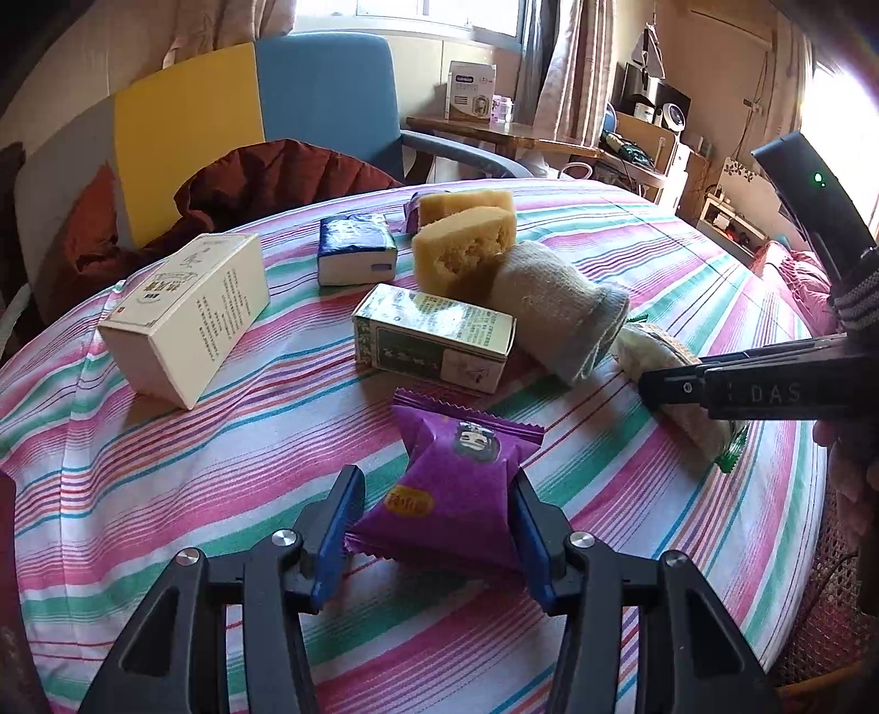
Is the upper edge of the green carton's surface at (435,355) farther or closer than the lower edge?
closer
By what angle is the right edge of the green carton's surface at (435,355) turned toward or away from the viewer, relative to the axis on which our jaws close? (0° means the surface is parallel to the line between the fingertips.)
toward by 17 degrees
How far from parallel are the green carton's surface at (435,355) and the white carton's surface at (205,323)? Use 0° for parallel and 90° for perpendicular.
81 degrees
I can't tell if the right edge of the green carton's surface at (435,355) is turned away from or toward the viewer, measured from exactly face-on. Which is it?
toward
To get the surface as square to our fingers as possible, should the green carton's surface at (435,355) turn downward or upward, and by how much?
turn it up by 28 degrees
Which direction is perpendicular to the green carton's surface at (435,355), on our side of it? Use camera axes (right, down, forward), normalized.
[-0.28, 0.59, -0.76]
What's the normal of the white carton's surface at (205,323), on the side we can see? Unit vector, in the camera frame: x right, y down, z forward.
[0.98, 0.18, -0.02]
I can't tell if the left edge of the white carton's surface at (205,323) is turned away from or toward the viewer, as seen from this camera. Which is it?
toward
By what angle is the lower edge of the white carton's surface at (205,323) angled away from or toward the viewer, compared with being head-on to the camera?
away by 10 degrees
